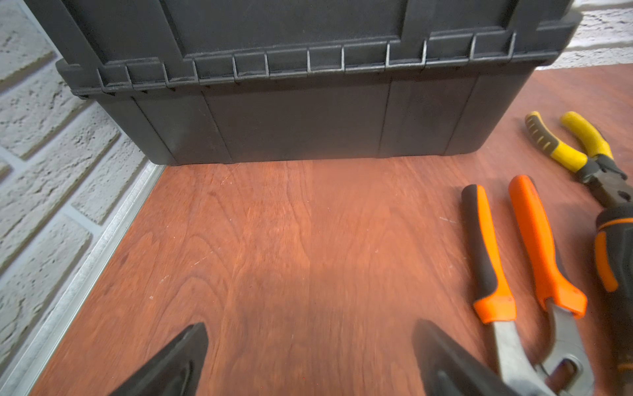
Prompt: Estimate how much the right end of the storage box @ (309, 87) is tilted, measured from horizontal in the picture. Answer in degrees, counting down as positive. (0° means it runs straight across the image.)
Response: 0

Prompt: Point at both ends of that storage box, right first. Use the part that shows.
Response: (551, 86) and (62, 88)

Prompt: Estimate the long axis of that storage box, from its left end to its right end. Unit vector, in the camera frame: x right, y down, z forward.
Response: (1.00, 0.03, -0.05)

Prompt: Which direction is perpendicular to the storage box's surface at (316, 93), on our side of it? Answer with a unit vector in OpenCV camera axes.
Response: (-0.04, 0.84, -0.53)

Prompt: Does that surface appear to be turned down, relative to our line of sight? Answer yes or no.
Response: yes

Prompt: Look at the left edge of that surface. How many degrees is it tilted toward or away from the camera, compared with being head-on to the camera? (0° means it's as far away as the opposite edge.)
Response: 3° away

